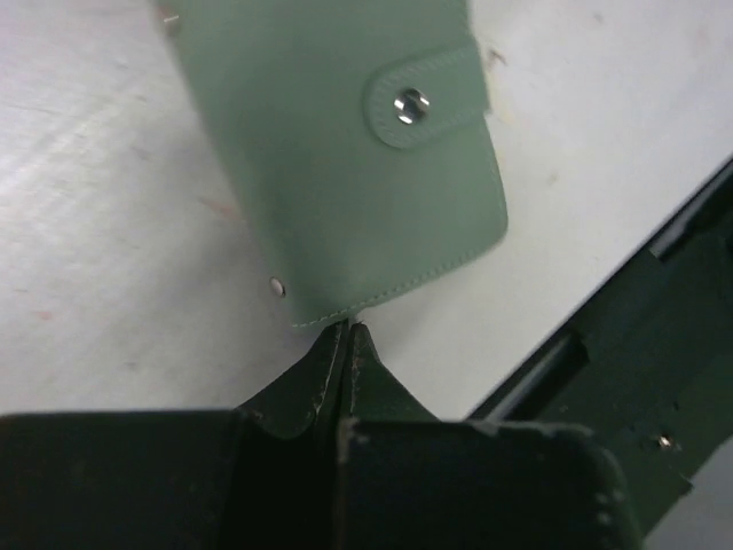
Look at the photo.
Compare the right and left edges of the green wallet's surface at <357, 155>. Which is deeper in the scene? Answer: the right edge
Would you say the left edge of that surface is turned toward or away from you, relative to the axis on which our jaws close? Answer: toward me
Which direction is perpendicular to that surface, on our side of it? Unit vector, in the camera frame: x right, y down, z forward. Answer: x=0.40, y=0.26, z=-0.88
